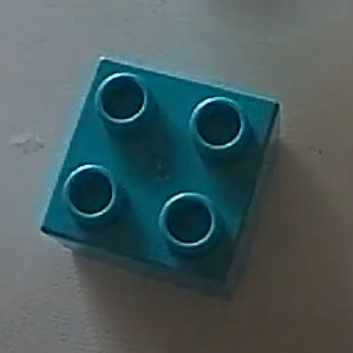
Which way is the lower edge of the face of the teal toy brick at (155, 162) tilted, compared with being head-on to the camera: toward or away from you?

toward

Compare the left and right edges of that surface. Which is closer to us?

right

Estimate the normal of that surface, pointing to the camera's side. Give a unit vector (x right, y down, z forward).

(-0.12, -0.18, -0.98)

